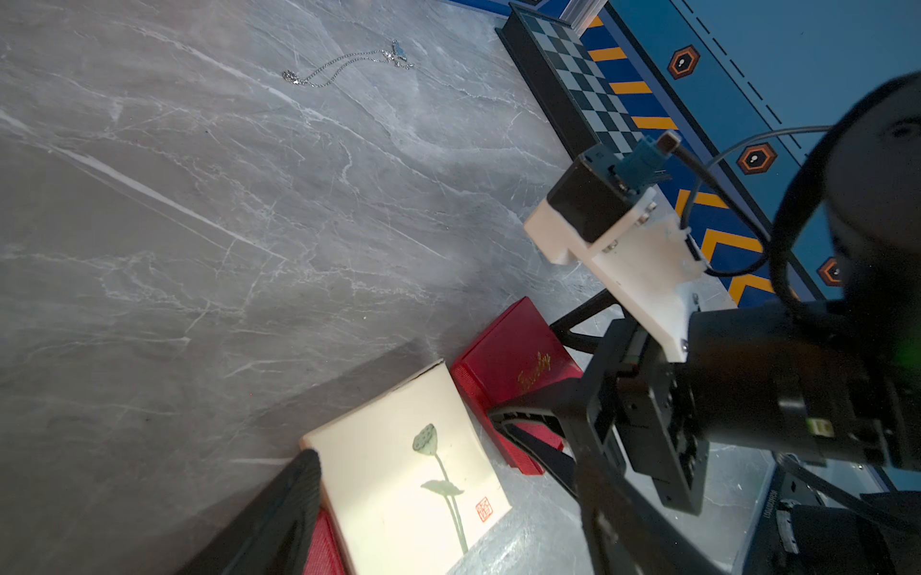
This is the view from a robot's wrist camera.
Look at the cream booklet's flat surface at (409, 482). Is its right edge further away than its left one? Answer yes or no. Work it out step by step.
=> Normal (right, down, forward): (0.48, -0.41, -0.78)
Result: yes
